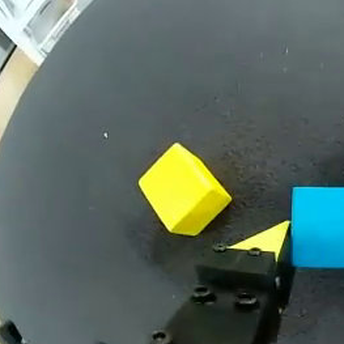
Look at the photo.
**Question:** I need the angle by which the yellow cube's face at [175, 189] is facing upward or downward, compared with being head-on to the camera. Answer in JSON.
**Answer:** {"direction": "up", "degrees": 11}

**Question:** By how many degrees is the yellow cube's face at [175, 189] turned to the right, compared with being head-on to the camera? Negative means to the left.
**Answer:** -28

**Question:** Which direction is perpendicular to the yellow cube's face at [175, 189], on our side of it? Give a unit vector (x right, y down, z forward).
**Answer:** [-0.47, -0.23, -0.85]

